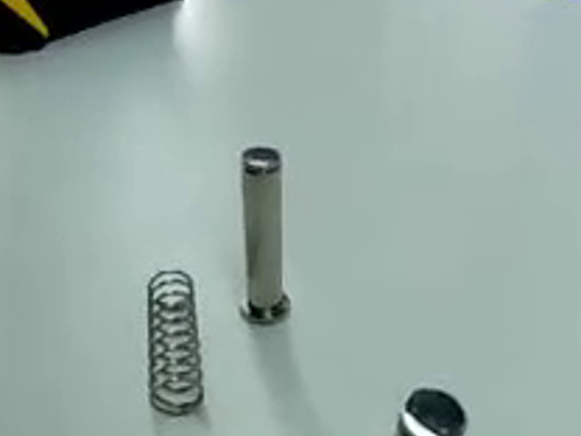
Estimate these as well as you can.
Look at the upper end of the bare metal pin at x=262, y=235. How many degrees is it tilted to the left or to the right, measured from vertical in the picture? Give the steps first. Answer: Ends: upper x=260, y=149; lower x=265, y=323
Result: to the left by 1°
